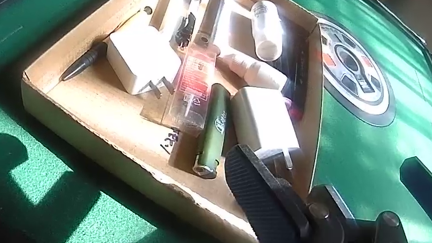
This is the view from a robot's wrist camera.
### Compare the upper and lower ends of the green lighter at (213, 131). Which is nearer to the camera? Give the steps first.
Ends: upper (220, 83); lower (204, 178)
Axis, lower to upper (right, down, forward): (0.11, -0.80, 0.60)
Result: lower

